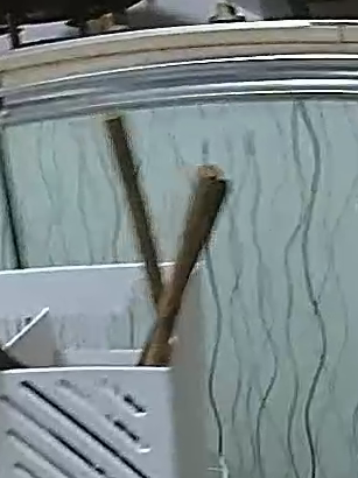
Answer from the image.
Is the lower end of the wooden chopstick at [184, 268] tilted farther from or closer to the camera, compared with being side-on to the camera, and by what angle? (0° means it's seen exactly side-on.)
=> 40° farther
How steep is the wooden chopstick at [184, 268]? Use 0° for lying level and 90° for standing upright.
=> 58°
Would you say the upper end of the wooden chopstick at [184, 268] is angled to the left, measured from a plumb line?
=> no
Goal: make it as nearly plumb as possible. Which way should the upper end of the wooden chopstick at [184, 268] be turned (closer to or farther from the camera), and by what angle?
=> turn it 27° farther from the camera
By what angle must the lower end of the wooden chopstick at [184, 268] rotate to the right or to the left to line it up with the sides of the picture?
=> turn it 19° right
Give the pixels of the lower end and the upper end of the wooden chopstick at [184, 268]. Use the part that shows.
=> [149, 368] and [218, 168]
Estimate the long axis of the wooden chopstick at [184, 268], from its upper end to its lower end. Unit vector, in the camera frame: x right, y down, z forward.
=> (-0.25, 0.76, 0.60)
